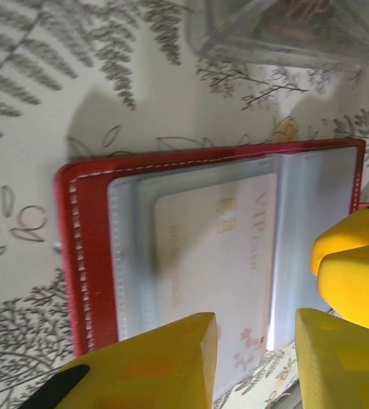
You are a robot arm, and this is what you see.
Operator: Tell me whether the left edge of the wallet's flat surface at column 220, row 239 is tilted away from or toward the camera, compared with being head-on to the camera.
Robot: toward the camera
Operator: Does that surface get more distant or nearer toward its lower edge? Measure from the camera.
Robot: more distant
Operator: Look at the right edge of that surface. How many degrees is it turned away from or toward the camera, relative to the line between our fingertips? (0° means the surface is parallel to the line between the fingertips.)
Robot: away from the camera by 47°
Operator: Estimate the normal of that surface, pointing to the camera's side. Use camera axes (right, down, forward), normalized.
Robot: [0.59, 0.22, -0.78]
